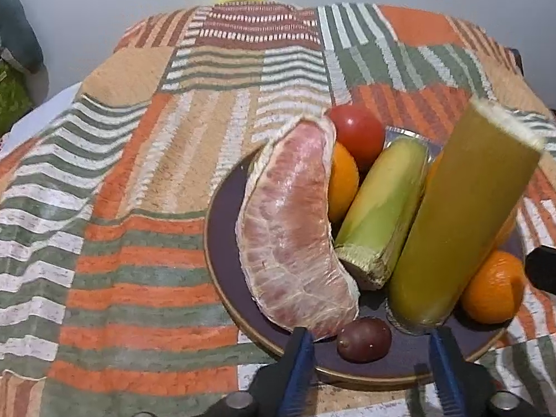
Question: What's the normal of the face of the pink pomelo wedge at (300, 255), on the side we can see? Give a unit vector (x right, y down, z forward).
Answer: [0.08, -0.16, -0.98]

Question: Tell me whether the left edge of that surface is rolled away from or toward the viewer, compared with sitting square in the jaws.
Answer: Toward

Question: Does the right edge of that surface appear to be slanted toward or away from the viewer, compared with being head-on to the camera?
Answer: Away

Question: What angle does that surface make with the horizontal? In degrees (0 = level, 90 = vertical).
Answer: 35 degrees

